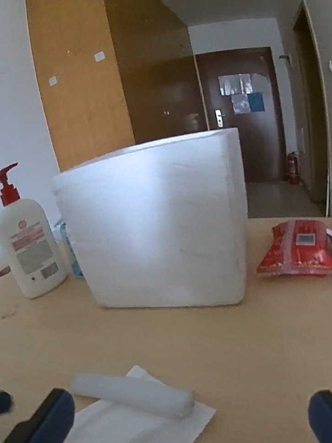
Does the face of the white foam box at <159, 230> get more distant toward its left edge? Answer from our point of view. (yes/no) Yes.
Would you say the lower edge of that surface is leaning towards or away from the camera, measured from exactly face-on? Away.
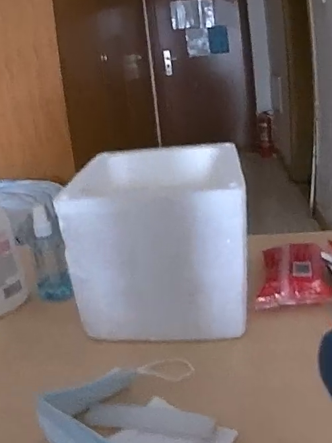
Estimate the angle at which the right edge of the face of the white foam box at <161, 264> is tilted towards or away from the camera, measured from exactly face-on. 8° towards.
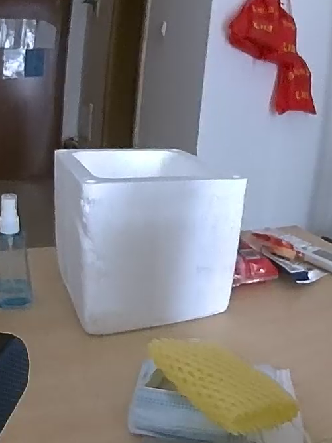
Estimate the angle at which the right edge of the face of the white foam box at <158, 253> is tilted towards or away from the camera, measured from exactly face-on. 24° away.
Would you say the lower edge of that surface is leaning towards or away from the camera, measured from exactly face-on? Away.
